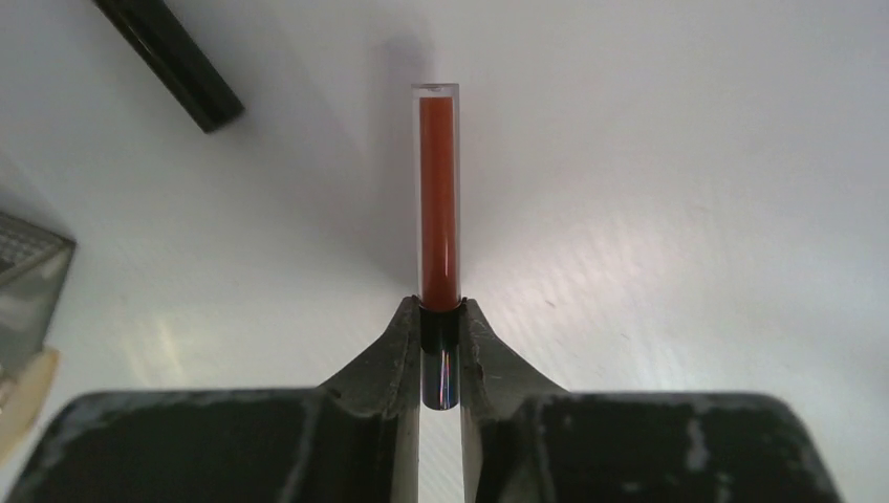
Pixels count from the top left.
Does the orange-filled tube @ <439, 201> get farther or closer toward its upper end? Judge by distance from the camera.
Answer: Closer.
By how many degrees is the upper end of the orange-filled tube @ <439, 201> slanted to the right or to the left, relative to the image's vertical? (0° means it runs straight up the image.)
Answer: 1° to the left.
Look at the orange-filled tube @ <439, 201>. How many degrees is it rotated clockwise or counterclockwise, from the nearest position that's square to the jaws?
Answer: 0°.
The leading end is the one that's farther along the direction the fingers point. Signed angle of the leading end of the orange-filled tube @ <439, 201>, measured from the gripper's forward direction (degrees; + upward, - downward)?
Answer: 55
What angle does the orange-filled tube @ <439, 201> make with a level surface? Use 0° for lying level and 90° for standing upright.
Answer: 8°.
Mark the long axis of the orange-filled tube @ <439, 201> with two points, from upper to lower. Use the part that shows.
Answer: <437, 84> and <440, 311>
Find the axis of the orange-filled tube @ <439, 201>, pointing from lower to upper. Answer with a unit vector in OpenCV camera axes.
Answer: x=-0.01, y=-0.97, z=-0.26
